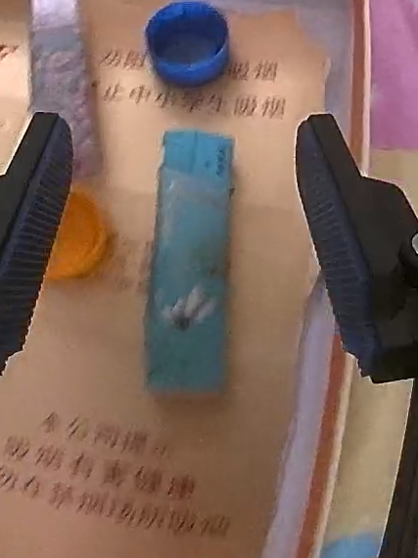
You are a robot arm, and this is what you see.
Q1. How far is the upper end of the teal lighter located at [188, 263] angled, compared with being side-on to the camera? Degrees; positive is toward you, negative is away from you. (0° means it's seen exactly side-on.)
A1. -11

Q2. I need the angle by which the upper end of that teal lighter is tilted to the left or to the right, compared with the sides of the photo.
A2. 4 deg to the right

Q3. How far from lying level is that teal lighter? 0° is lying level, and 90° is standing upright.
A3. 4 deg

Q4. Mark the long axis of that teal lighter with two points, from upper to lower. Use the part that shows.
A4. [196, 130] and [180, 394]

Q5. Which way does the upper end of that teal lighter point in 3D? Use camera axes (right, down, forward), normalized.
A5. (0.05, -0.99, 0.15)

